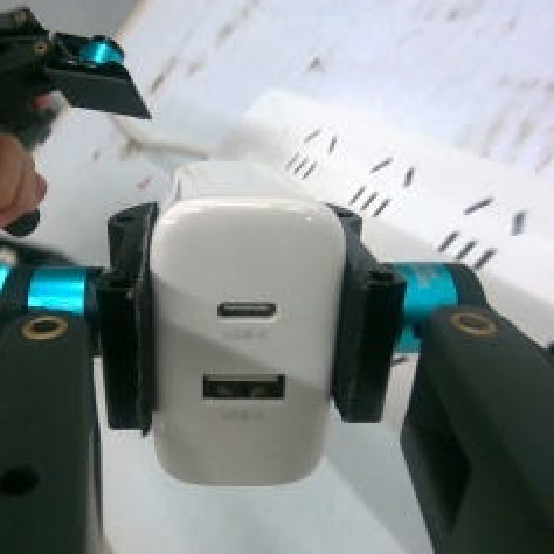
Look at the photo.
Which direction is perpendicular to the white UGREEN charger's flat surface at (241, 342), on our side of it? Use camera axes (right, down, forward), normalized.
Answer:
x=0.14, y=0.29, z=-0.95
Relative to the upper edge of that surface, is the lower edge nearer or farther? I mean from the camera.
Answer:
farther
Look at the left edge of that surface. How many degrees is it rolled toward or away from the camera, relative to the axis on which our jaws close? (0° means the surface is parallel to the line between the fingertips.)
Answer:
away by 2 degrees
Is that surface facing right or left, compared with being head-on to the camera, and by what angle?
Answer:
right by 5 degrees
